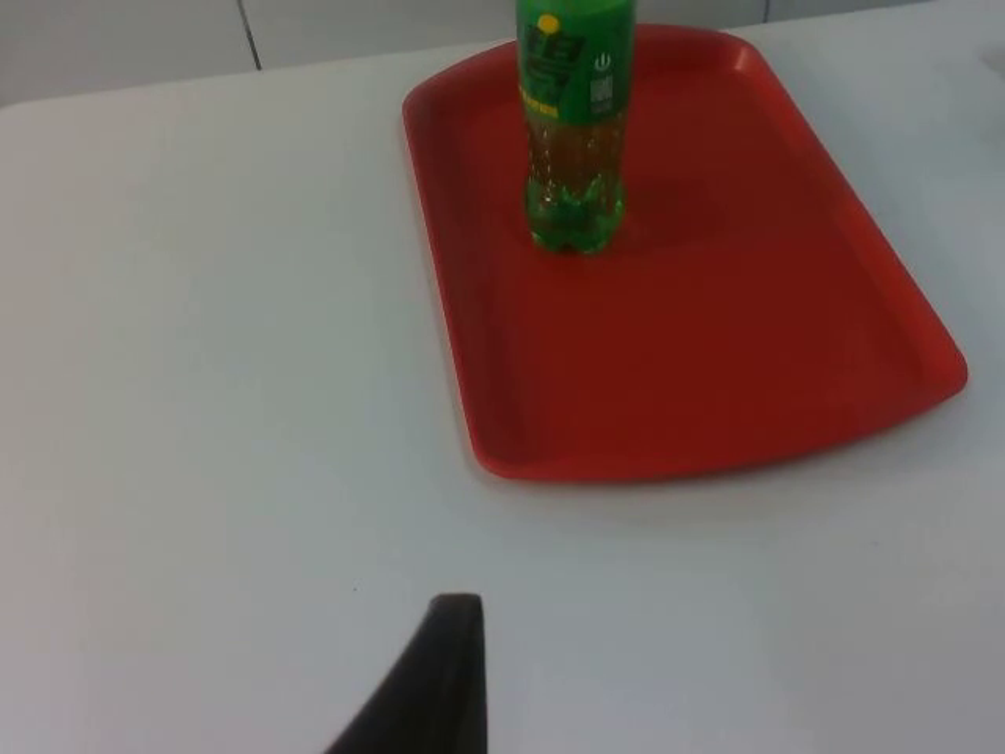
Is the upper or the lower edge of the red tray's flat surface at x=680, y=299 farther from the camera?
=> Upper.
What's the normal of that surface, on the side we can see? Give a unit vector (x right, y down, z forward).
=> x=-0.05, y=-0.65, z=-0.76
